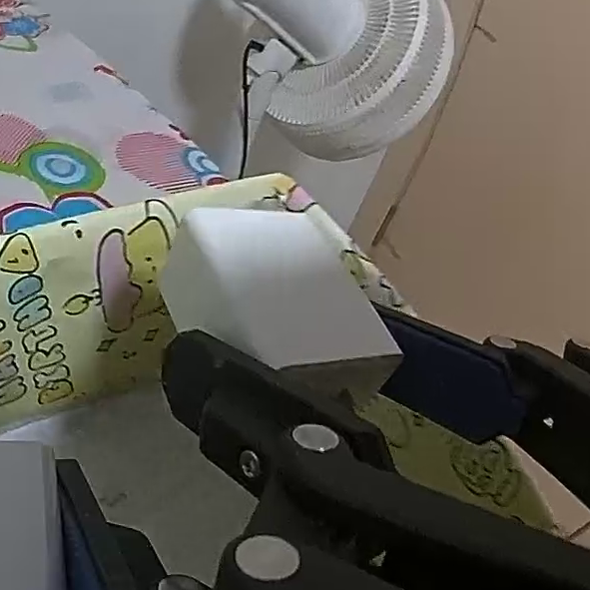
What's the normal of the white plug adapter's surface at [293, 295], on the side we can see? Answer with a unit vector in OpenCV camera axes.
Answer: (0.44, -0.67, -0.60)
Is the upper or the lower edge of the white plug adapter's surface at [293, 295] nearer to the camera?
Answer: The lower edge
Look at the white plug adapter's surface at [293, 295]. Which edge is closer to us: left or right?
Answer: The left edge
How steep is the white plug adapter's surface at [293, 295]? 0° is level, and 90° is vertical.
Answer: 2°
